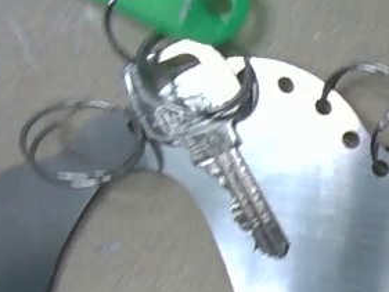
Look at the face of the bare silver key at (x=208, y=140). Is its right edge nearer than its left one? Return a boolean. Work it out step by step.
Normal (right, down, forward): (-0.38, 0.04, -0.93)
Result: true
